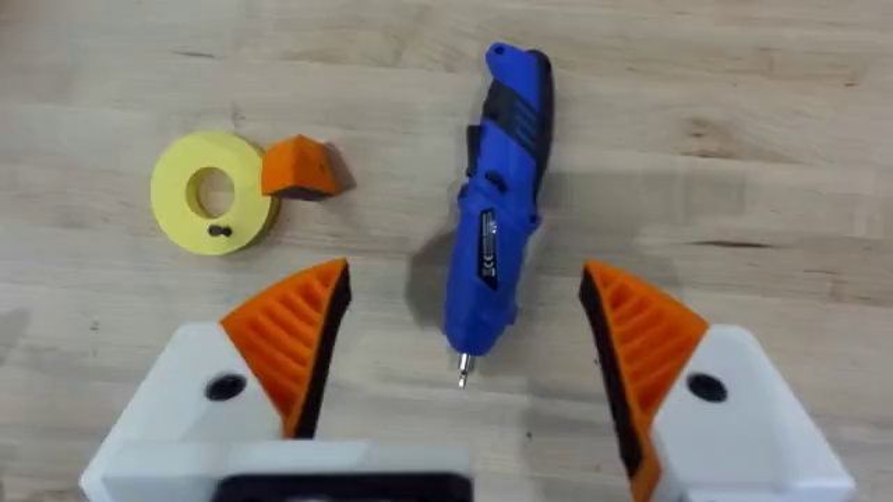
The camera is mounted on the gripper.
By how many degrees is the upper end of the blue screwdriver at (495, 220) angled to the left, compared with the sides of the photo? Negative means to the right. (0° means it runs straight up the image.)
-12

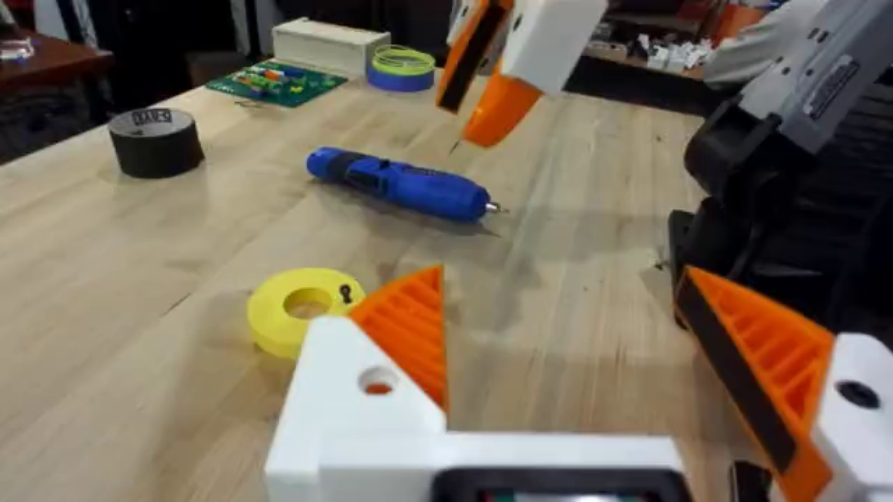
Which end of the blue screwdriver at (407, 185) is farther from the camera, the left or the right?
The left end

